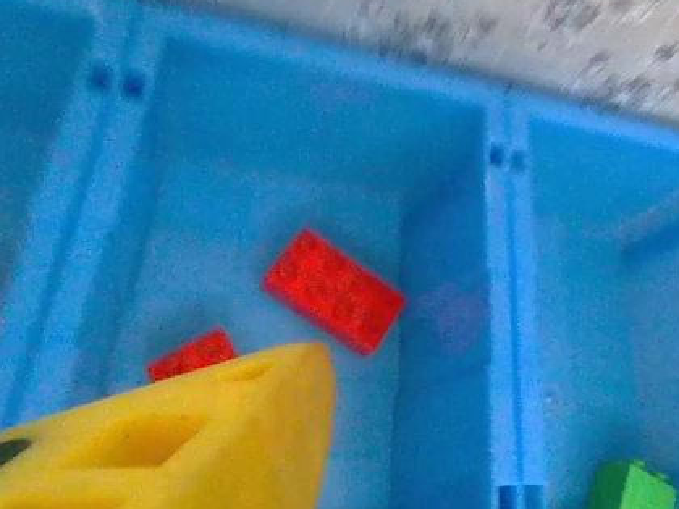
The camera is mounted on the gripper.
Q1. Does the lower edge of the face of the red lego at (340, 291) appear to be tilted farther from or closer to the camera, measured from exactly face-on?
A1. closer

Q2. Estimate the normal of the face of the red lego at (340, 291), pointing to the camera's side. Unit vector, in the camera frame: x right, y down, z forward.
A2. [0.20, -0.22, -0.95]

